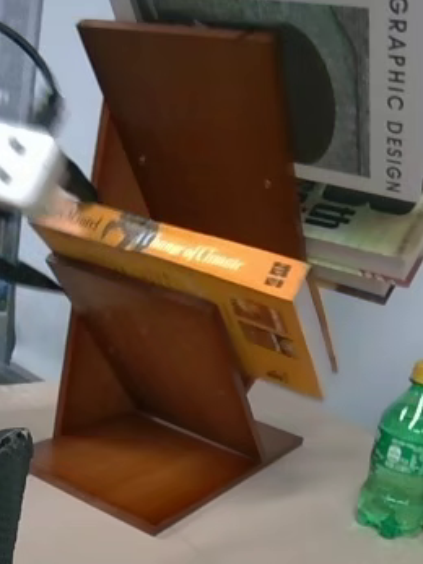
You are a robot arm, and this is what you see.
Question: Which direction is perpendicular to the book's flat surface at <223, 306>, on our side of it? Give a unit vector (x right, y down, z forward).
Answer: [-0.42, 0.79, -0.45]

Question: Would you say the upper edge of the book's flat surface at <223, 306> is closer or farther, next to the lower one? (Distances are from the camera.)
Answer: closer

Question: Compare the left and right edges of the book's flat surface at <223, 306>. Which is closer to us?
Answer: the right edge

